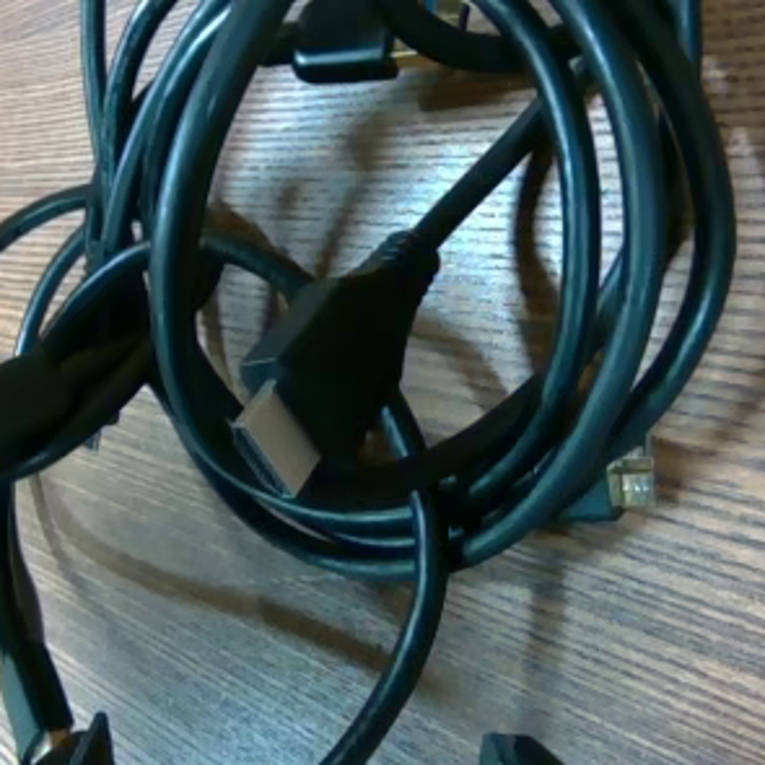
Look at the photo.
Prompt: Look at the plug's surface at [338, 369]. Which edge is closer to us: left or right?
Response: left

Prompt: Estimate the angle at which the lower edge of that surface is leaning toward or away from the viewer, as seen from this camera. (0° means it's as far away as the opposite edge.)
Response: away by 1°

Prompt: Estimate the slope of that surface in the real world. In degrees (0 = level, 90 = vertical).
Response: 89°

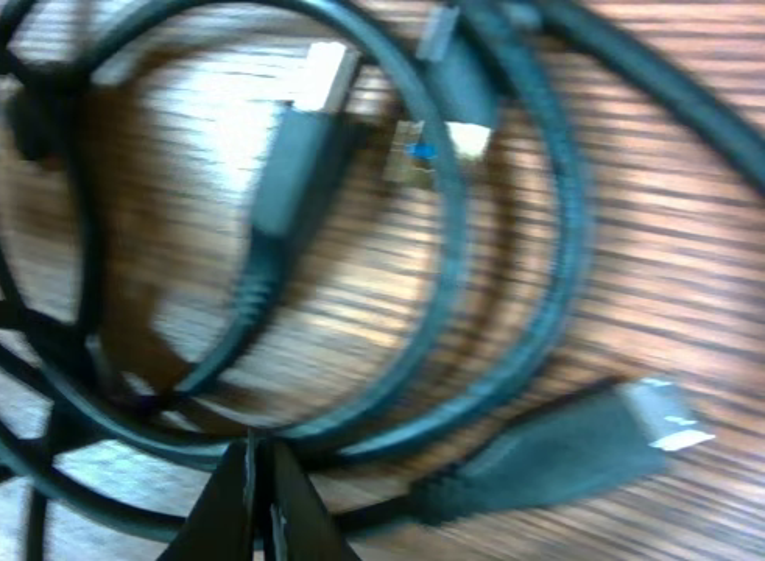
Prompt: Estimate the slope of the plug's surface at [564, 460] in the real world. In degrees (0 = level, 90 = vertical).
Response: 6°

